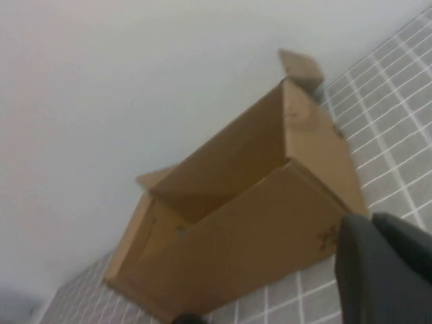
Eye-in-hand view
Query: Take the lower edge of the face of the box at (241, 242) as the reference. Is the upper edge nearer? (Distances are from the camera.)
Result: yes
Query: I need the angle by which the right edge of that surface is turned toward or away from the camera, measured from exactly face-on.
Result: toward the camera by 3 degrees
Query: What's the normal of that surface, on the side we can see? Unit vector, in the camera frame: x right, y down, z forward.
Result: (-0.08, 0.61, -0.79)
